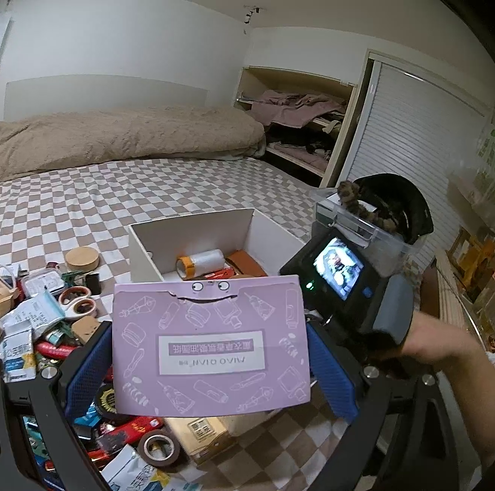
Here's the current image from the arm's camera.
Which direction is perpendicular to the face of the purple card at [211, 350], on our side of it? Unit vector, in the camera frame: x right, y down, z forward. [0.17, -0.44, -0.88]
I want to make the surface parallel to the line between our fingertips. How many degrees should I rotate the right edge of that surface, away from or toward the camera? 0°.
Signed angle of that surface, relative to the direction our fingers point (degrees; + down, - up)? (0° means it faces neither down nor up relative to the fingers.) -38
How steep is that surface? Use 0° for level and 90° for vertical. 31°.
